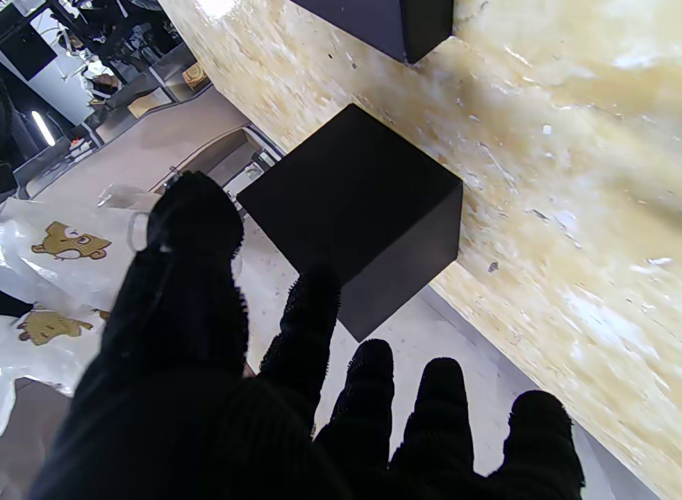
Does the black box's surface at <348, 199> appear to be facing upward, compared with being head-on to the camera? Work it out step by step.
Normal (right, down, forward): x=-0.22, y=-0.43, z=-0.87
Result: Yep
